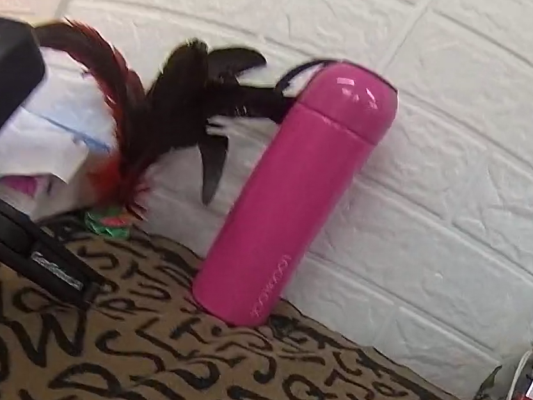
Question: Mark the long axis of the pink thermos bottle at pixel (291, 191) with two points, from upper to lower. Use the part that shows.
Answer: (372, 71) and (221, 320)

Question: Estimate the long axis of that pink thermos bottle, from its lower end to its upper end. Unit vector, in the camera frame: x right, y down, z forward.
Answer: x=0.47, y=-0.87, z=-0.15

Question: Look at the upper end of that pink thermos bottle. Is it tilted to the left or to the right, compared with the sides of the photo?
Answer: Right

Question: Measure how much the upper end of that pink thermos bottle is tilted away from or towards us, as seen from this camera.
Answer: Towards by 7°

